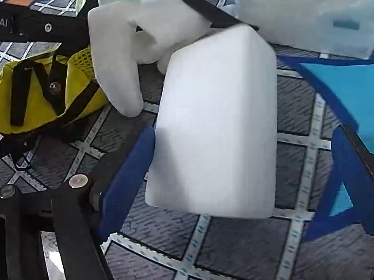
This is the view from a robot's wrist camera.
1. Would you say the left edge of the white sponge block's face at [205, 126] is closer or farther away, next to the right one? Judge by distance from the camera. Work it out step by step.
Normal (right, down, forward): x=-0.55, y=-0.27, z=-0.79
Result: Farther away.
